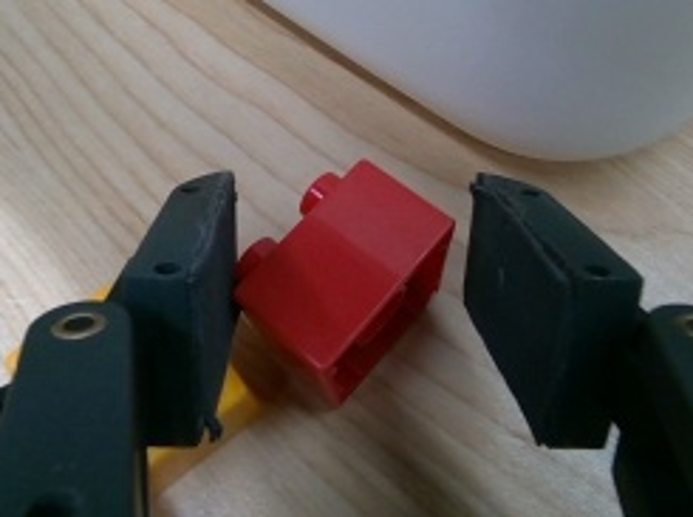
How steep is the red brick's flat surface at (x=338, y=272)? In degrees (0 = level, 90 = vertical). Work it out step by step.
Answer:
Normal (right, down, forward): [-0.06, -0.41, -0.91]
Up: [-0.06, -0.37, -0.93]
Result: 3 degrees
